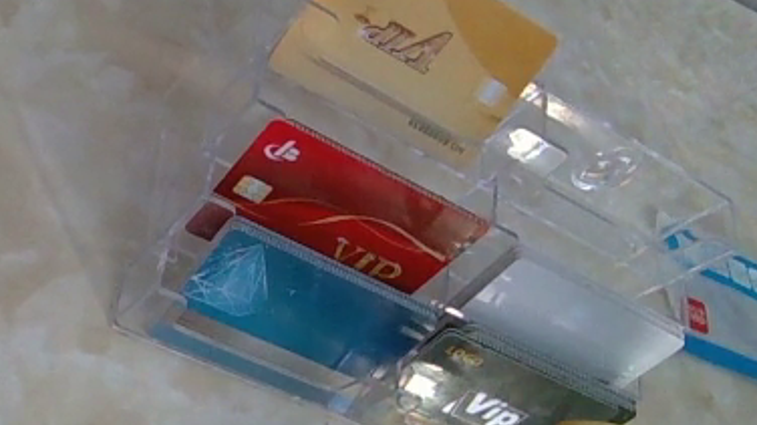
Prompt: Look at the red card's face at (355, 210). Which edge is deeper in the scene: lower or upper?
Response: The lower edge

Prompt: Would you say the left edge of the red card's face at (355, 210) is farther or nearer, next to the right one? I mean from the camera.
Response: Nearer

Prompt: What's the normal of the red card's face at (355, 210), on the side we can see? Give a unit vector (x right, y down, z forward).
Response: [0.22, 0.61, -0.76]

